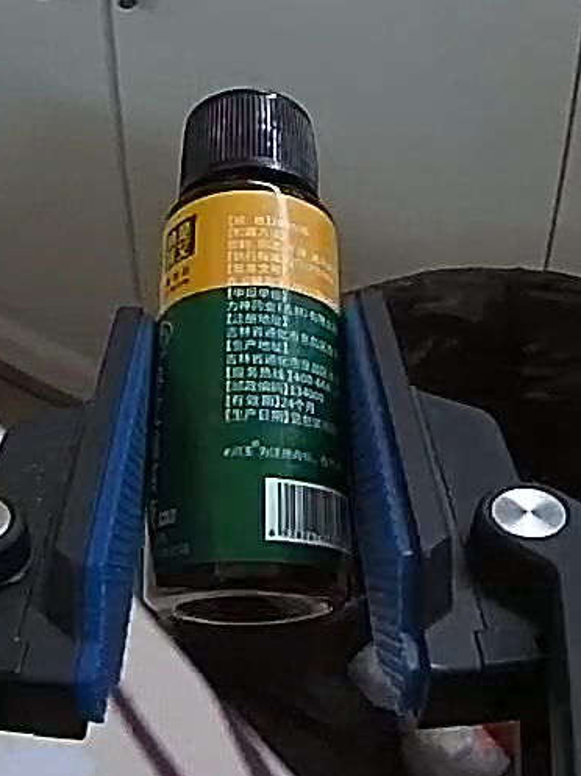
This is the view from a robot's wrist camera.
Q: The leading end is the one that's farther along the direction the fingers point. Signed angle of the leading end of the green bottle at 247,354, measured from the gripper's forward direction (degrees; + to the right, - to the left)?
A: 1
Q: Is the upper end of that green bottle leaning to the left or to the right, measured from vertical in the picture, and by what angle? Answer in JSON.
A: {"direction": "right", "degrees": 1}
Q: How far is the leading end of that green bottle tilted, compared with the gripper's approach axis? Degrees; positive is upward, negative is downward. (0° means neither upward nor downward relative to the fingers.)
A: 31
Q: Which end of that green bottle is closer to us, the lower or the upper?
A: Lower.
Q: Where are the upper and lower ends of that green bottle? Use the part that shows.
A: 251,88 and 242,619
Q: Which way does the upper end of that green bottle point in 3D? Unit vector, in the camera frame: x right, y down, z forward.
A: (-0.01, -0.89, 0.45)
